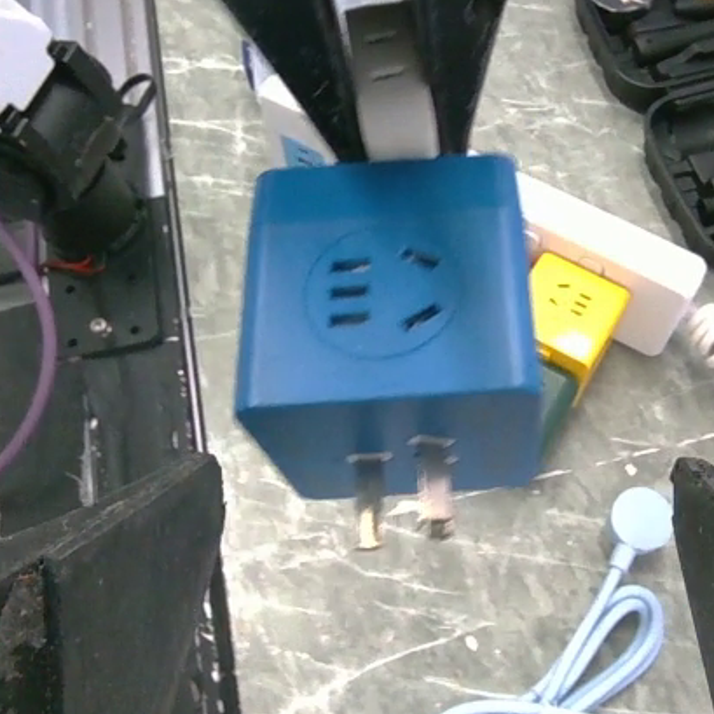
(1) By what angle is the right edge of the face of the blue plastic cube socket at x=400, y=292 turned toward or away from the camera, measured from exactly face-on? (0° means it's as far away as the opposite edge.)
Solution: Toward the camera by 10 deg.
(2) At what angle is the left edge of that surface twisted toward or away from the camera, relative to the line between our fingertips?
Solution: Away from the camera by 3 deg.
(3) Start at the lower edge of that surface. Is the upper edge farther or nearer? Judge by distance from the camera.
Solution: Farther.
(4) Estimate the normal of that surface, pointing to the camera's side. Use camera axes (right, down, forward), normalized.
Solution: [-0.20, -0.45, -0.87]
